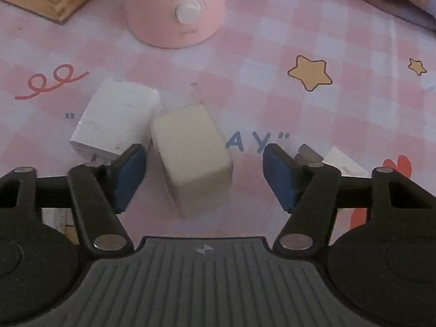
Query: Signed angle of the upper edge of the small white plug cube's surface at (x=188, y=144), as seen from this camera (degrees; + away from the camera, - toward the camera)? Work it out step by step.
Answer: Normal (right, down, forward): [0.03, -0.39, -0.92]
Result: 26
